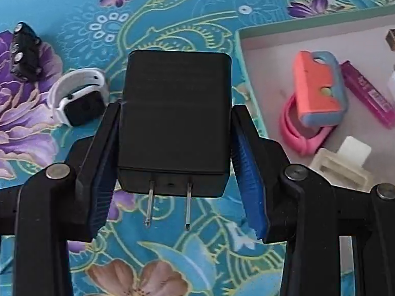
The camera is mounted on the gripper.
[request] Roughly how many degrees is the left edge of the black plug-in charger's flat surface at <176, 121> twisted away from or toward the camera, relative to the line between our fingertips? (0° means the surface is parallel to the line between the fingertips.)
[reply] 1° away
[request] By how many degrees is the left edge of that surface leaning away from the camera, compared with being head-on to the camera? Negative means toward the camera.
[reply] 0
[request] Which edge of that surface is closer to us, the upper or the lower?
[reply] lower
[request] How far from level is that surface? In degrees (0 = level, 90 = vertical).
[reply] 13°
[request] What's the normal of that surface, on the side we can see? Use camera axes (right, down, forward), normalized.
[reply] x=0.06, y=-0.21, z=-0.98
